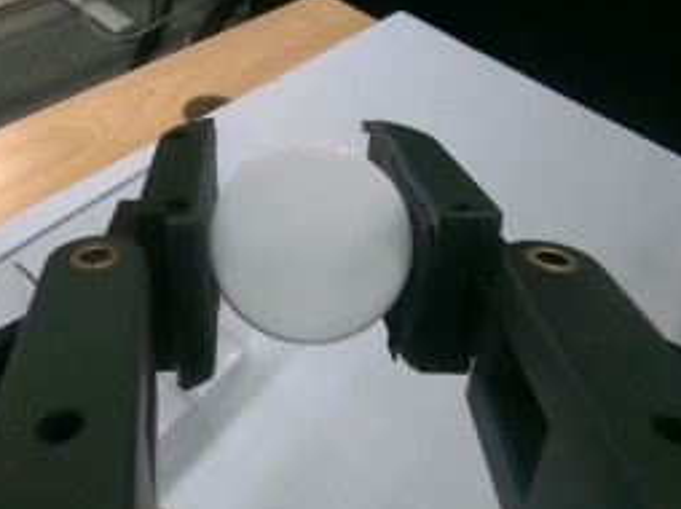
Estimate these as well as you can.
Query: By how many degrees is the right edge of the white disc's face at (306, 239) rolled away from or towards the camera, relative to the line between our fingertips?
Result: towards by 1 deg
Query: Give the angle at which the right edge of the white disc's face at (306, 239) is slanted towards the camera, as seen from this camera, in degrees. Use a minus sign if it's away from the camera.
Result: -5
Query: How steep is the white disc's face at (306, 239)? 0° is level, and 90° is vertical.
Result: 38 deg
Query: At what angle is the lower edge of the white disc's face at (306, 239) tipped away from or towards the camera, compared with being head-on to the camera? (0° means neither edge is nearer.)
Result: towards by 4 deg
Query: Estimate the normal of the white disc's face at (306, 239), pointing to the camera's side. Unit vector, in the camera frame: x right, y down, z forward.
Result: (0.14, -0.04, -0.99)
